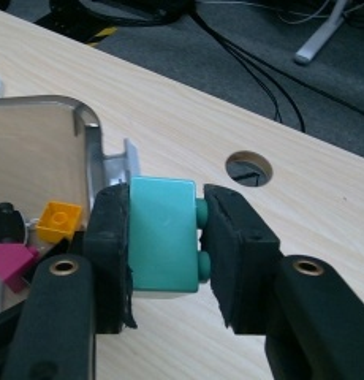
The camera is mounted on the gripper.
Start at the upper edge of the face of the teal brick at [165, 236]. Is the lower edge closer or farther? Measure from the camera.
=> Closer
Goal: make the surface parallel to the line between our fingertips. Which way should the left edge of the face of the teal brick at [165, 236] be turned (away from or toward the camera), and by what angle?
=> 0°
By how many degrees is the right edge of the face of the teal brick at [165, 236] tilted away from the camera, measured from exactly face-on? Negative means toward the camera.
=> 5
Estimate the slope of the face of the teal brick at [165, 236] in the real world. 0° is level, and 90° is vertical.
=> 12°
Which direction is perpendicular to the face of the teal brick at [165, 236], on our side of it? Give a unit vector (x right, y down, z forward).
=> (0.13, -0.40, -0.91)
